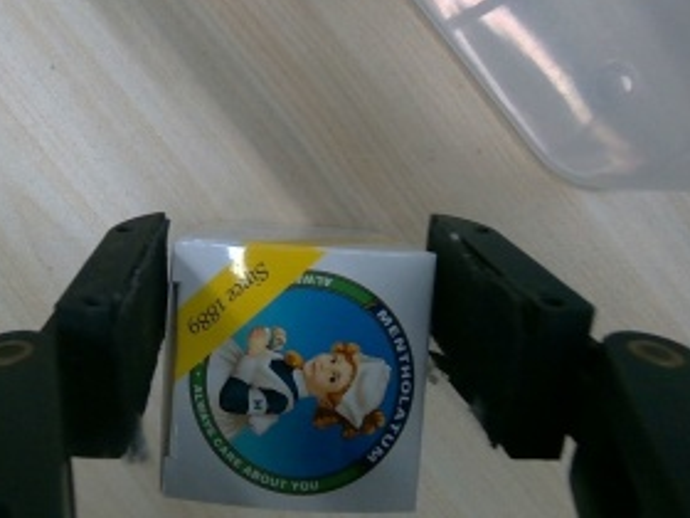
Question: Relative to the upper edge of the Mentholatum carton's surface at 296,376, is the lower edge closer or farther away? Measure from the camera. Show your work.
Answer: Normal (right, down, forward): x=0.17, y=0.15, z=-0.98
Result: Farther away

